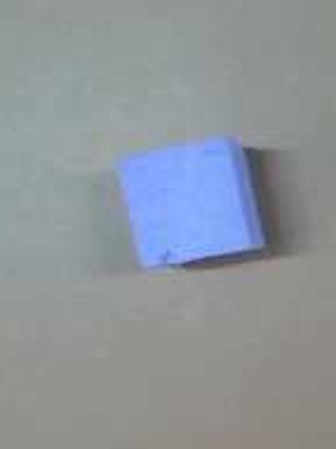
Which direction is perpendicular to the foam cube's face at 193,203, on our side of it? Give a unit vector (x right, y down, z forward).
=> [-0.16, 0.03, -0.99]
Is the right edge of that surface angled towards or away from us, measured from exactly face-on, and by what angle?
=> towards by 7°
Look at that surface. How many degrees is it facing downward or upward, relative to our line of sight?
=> 0°
